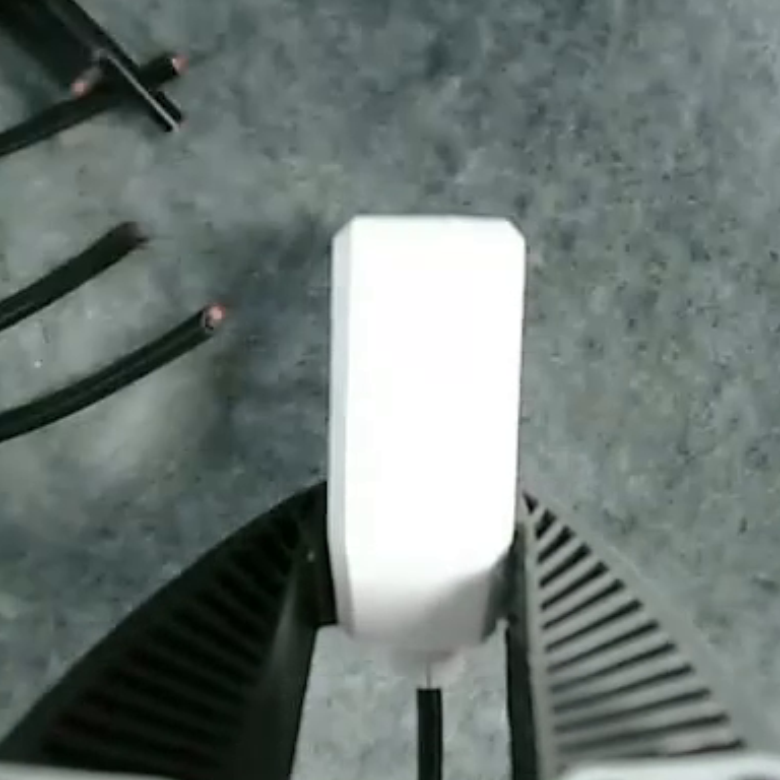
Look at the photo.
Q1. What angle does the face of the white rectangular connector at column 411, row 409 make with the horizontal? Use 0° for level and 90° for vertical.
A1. 9 degrees

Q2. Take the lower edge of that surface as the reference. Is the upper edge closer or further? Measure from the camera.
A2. closer

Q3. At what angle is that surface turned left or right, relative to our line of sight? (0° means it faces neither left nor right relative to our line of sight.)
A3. 3 degrees left

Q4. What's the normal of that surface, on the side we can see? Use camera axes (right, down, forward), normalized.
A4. (-0.07, 0.26, -0.96)

